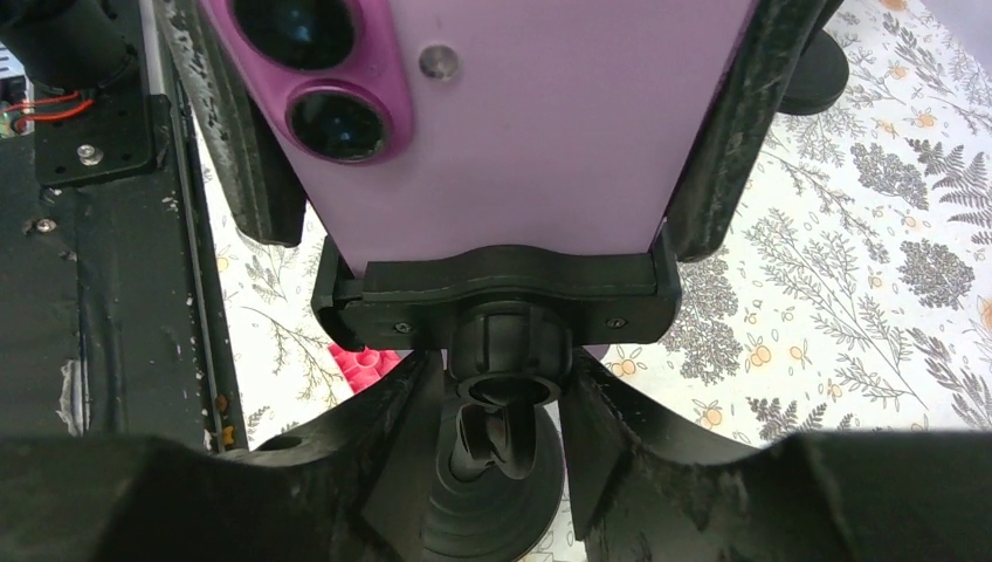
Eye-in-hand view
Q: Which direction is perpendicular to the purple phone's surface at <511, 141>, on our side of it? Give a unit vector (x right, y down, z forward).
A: (0.02, 0.84, -0.55)
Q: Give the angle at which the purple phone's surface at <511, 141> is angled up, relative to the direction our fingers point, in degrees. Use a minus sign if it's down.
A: -7
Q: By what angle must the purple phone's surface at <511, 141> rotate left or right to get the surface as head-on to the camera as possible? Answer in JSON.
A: {"turn": "left", "degrees": 3}
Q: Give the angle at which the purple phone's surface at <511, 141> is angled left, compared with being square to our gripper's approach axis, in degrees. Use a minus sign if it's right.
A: -1
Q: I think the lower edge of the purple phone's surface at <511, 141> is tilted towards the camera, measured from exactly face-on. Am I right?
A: no
